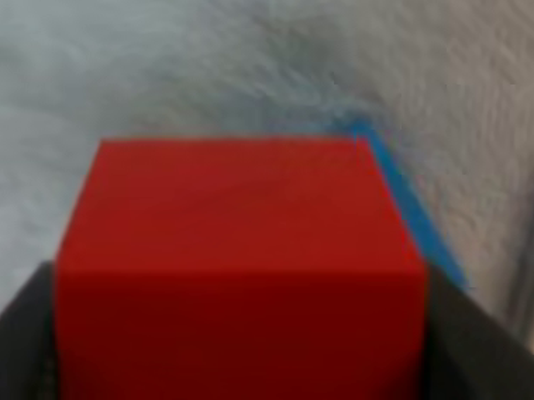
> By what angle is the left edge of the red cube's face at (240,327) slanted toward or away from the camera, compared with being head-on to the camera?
2° toward
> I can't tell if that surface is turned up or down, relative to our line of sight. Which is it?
Down
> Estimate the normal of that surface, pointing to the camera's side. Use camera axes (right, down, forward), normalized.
[0.07, 0.30, -0.95]
